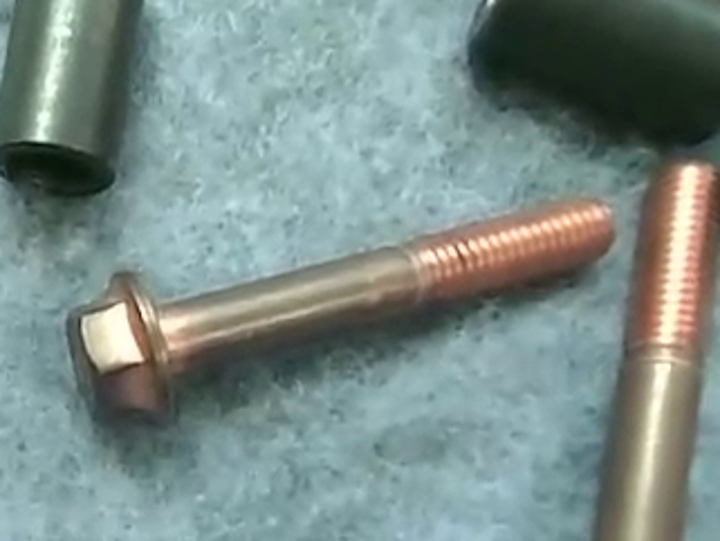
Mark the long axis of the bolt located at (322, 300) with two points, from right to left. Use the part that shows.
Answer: (613, 223) and (74, 365)
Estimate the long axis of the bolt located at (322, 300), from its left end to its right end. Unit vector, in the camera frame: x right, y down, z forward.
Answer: (0.87, -0.21, 0.45)
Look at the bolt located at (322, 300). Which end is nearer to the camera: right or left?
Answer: the left end
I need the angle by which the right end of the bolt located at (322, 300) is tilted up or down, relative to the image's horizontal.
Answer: up by 15°
